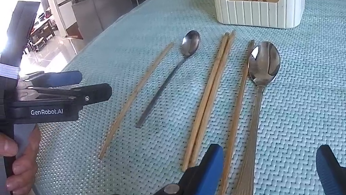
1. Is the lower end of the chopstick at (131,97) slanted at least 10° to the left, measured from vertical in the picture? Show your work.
Ends: lower (98,158); upper (172,41)
Result: yep
